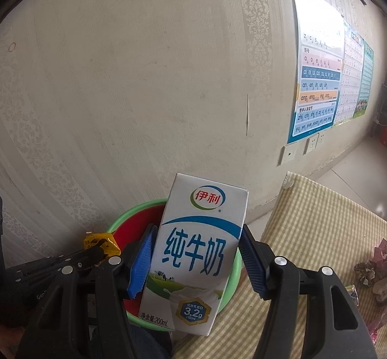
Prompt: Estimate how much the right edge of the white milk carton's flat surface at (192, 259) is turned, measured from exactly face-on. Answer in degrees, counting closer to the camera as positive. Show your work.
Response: Normal (right, down, forward): [-0.06, -0.31, -0.95]
Result: 4

